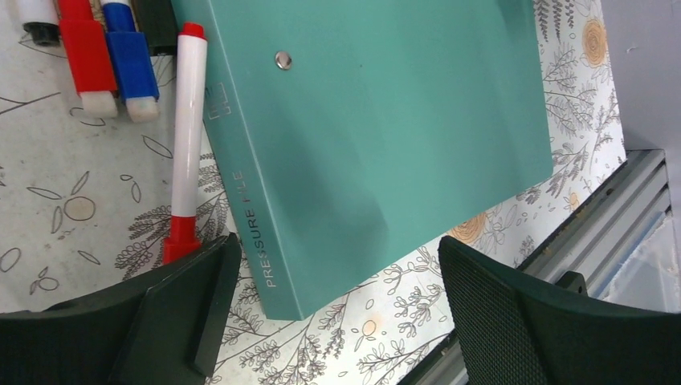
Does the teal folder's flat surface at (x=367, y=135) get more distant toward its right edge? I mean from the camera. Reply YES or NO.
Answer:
YES
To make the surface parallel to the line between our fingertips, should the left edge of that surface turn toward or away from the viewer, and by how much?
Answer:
turn it away from the viewer by 34 degrees
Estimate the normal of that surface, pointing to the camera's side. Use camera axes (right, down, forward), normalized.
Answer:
(0.55, 0.02, -0.83)
